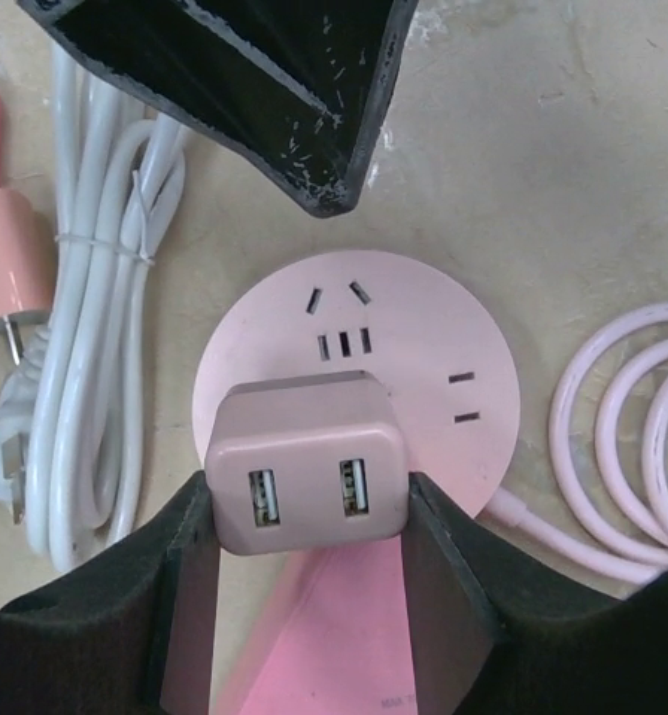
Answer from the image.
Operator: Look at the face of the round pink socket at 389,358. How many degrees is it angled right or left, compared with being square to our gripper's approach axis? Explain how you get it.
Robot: Normal (right, down, forward): [0.05, 0.16, -0.99]
Fingers: [-0.01, -0.72, 0.70]
Result: 2 degrees right.
